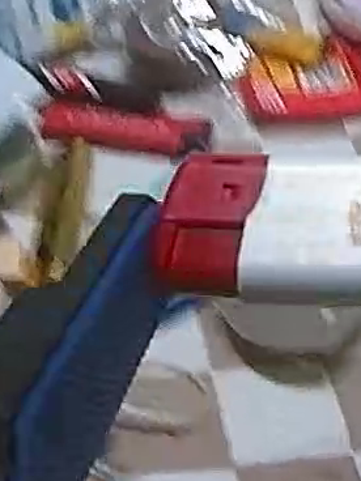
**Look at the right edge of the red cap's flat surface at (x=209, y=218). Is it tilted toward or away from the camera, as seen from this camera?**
toward the camera

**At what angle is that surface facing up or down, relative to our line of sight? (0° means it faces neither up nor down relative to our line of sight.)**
up by 28 deg

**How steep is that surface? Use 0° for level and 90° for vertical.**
15 deg

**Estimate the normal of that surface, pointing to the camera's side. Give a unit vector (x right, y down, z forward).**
[-0.25, -0.44, -0.86]

